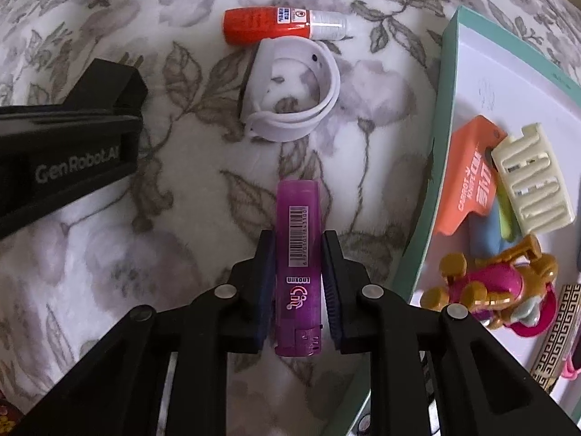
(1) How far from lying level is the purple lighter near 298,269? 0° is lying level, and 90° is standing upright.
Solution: 1°
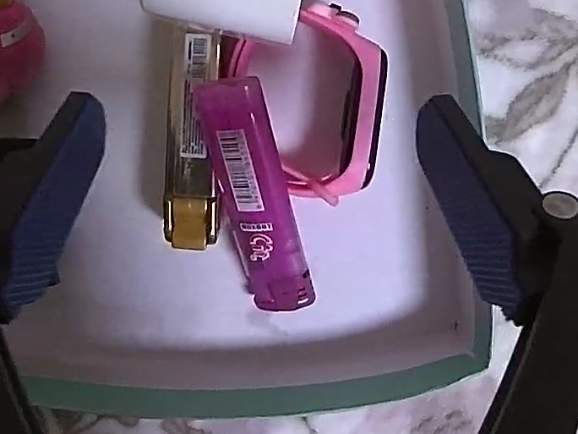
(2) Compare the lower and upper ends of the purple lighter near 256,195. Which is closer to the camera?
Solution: the upper end
